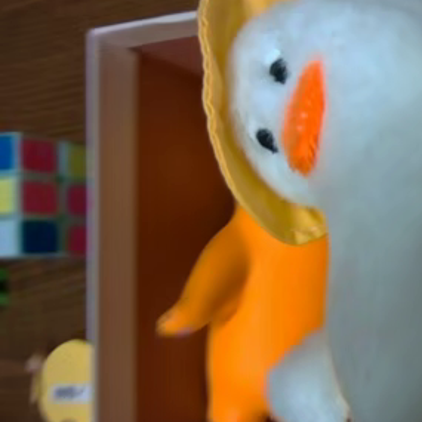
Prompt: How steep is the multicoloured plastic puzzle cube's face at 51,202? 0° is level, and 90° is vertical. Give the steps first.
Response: Normal (right, down, forward): x=0.70, y=-0.06, z=-0.71
Up: x=-0.69, y=-0.04, z=-0.72
Result: 88 degrees

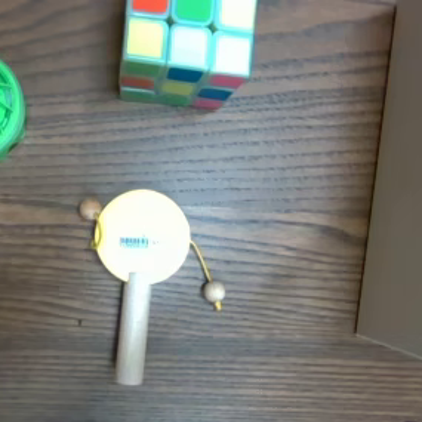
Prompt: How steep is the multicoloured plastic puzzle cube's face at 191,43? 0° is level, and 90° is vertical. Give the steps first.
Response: Normal (right, down, forward): x=0.22, y=-0.04, z=-0.97
Up: x=0.21, y=-0.06, z=-0.97
Result: 2 degrees

